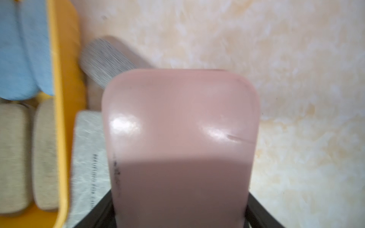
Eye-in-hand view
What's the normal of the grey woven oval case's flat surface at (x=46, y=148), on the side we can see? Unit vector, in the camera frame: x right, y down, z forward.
[0.02, -0.04, -1.00]
